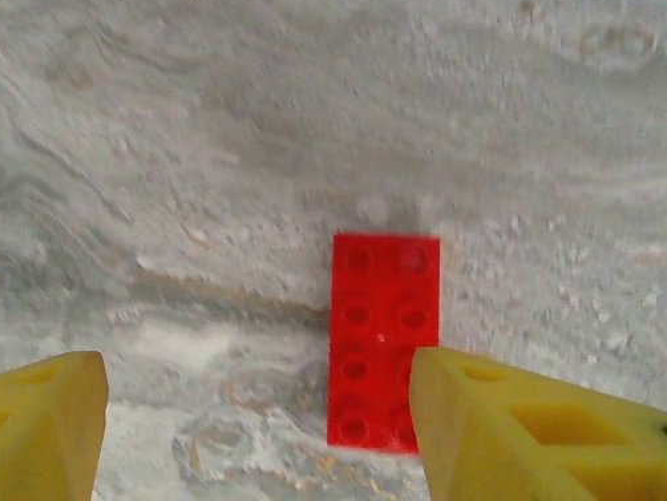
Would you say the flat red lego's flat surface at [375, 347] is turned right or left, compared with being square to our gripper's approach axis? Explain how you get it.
Normal (right, down, forward): x=-0.09, y=0.03, z=-1.00
Fingers: x=-0.13, y=-0.54, z=0.83
Result: Left

